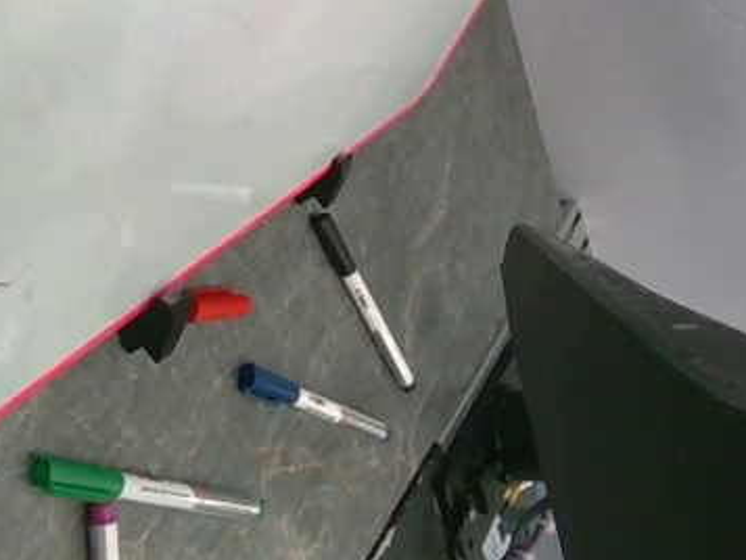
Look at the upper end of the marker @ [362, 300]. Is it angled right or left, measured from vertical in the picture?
Left

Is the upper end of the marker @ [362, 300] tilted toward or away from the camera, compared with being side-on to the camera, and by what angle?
38° toward the camera

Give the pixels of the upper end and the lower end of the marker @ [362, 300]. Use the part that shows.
[315, 213] and [411, 390]

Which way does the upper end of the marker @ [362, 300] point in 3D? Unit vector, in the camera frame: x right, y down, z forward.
(-0.37, -0.71, -0.59)

